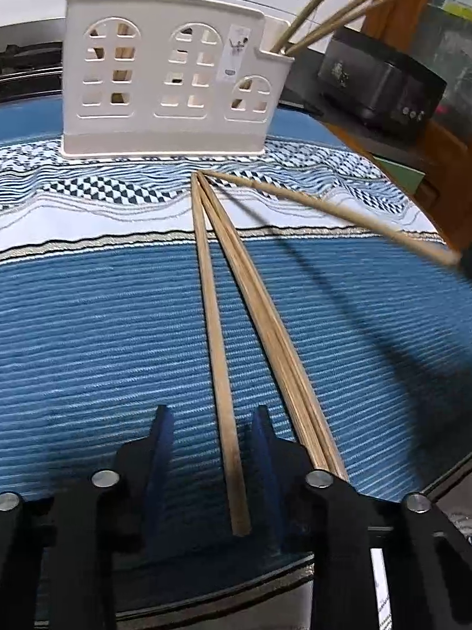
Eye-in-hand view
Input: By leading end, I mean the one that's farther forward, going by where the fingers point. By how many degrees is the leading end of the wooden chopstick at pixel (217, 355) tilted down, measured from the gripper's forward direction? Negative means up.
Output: -42
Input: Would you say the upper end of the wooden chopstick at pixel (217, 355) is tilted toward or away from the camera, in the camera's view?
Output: Away
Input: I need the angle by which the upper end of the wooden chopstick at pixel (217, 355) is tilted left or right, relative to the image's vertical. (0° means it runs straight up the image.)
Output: Left by 8°
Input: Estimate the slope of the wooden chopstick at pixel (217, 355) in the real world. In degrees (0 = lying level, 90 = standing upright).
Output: 0°
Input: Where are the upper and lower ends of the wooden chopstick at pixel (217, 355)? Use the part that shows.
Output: (192, 173) and (242, 536)
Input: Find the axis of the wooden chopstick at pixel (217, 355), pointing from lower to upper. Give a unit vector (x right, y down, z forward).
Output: x=-0.15, y=-0.81, z=0.56
